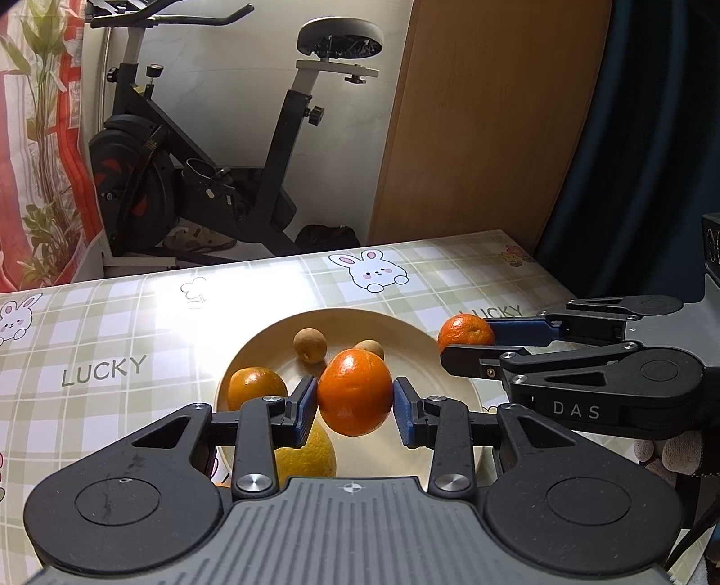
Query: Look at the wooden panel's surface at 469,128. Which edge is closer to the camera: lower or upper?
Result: the upper edge
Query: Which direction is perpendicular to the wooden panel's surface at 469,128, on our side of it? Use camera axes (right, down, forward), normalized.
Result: [-0.10, 0.62, -0.78]
